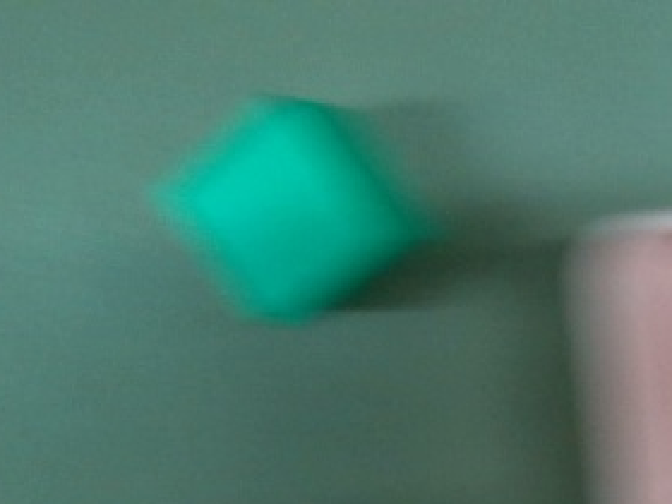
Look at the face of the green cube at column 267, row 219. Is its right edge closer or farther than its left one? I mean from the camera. Closer.
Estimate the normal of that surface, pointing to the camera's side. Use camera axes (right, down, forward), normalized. [-0.35, 0.12, -0.93]
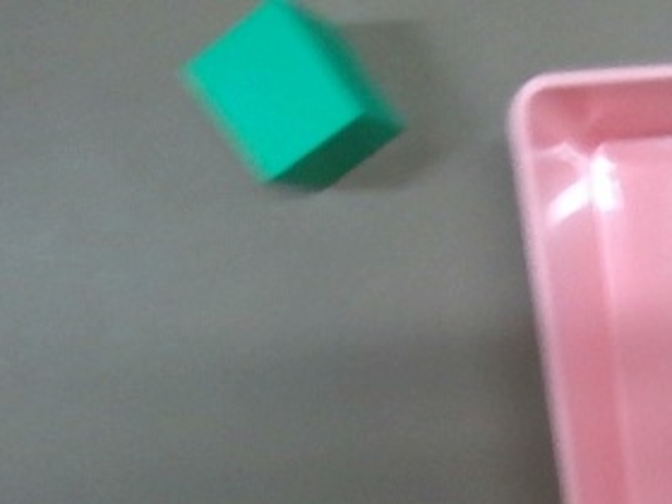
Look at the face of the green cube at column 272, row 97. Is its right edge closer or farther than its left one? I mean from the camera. Closer.
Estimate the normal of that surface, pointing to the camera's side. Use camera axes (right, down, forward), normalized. [-0.38, 0.09, -0.92]
